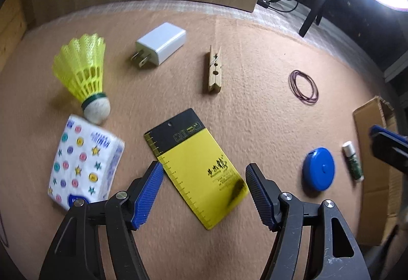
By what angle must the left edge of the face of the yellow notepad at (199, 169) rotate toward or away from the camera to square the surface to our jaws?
turn it away from the camera by 8 degrees
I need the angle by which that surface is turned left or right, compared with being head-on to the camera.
right by 7 degrees
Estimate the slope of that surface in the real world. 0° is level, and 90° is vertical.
0 degrees
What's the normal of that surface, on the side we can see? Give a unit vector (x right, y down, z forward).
(0.15, -0.24, -0.96)
